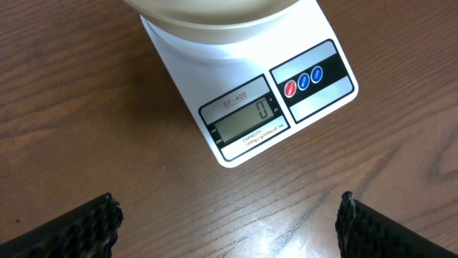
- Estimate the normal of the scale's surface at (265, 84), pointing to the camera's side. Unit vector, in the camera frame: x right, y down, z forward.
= (0.10, 0.02, -1.00)
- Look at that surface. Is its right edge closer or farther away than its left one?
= Farther away.
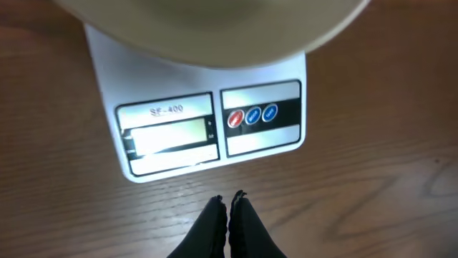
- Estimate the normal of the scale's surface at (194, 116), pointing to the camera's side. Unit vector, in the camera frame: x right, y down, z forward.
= (0.27, 0.26, -0.93)
